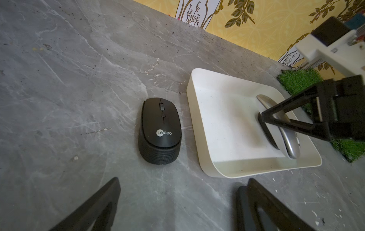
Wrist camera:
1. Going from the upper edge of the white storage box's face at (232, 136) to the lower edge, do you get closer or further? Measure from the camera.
Closer
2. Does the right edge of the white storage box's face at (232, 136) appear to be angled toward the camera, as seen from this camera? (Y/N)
N
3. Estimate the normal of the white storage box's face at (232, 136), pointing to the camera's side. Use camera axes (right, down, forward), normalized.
[0.38, -0.51, -0.77]
